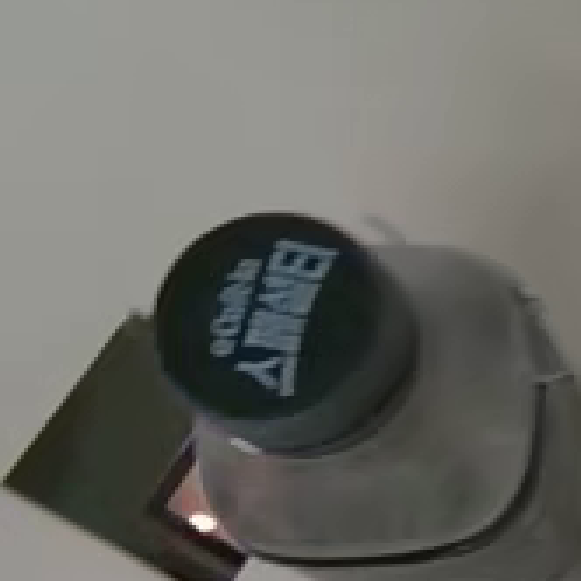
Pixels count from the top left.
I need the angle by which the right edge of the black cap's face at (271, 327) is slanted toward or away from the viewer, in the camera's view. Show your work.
Normal (right, down, forward): (-0.34, -0.34, -0.88)
Result: toward the viewer by 22°
